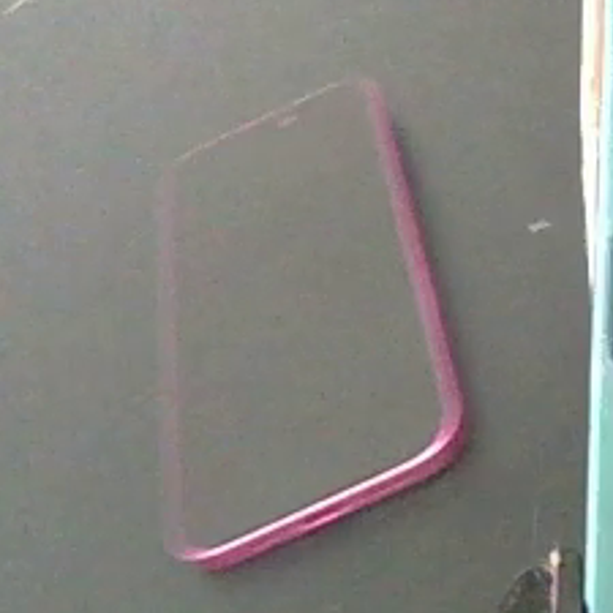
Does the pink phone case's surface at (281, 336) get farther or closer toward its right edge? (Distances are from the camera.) closer
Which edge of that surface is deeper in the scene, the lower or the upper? upper
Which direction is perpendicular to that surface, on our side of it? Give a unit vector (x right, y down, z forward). x=-0.48, y=-0.59, z=-0.65
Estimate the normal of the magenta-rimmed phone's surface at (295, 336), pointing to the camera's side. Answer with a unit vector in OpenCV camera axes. x=-0.48, y=-0.59, z=-0.65
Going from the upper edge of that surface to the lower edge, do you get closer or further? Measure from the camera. closer
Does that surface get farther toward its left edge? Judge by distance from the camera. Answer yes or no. yes
